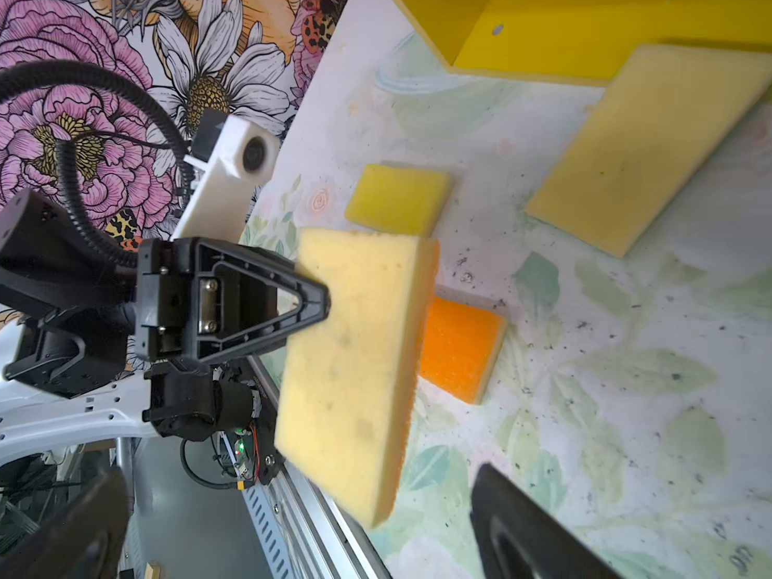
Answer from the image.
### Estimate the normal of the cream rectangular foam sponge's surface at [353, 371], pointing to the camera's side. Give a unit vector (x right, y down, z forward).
[-0.54, -0.01, -0.84]

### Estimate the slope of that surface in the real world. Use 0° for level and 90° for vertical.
14°

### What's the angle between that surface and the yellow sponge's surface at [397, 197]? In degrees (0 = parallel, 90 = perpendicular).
10°

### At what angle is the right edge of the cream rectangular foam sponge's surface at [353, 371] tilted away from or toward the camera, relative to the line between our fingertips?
48° toward the camera

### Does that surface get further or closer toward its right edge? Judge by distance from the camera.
closer

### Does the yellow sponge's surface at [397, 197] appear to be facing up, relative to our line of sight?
yes

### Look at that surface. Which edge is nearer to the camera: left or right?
the right edge

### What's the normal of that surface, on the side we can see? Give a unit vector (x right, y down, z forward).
[-0.56, -0.18, -0.81]

